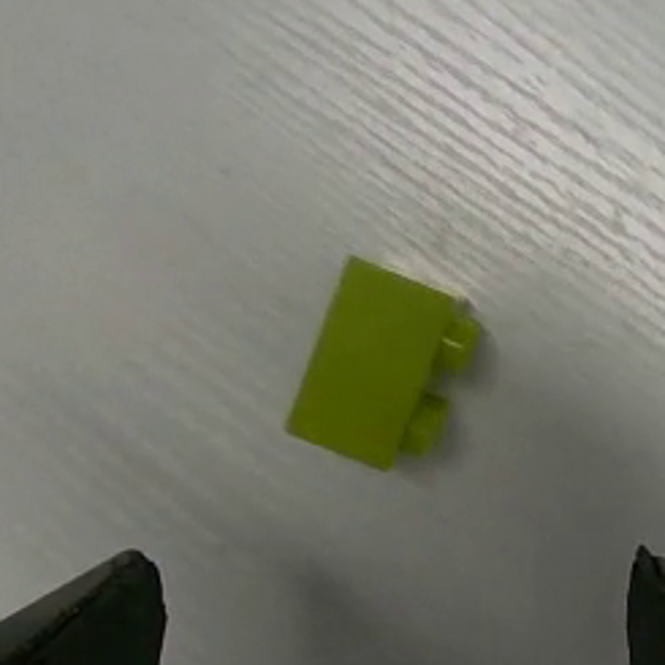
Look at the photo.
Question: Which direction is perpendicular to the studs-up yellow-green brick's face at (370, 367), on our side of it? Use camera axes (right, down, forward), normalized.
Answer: (-0.20, 0.03, -0.98)

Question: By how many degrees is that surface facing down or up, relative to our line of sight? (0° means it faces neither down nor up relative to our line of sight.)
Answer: 4° down

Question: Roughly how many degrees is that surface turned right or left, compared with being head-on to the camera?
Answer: 10° left

